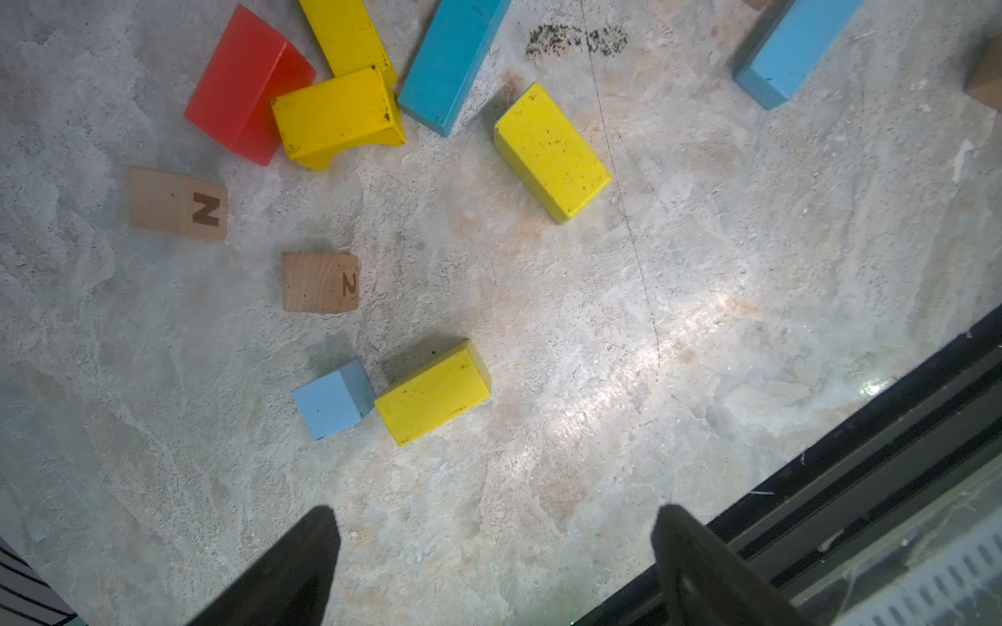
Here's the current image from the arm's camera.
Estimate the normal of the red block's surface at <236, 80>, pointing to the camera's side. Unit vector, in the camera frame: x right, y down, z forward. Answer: x=0.02, y=0.13, z=-0.99
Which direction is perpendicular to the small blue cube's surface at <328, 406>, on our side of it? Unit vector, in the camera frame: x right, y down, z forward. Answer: x=0.02, y=0.11, z=-0.99
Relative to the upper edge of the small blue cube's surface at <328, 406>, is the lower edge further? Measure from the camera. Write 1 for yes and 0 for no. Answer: 1
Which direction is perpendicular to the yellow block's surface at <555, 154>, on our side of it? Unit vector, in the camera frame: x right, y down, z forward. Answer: x=0.00, y=0.12, z=-0.99
